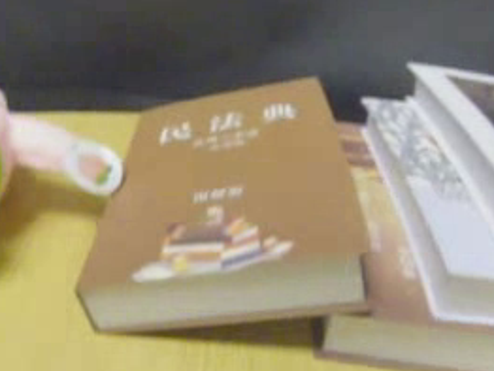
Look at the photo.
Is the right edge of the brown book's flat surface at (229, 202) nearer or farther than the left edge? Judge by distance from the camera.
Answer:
Nearer.
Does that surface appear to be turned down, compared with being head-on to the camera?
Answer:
No.
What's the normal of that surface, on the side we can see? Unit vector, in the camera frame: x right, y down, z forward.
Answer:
[-0.24, -0.84, -0.50]
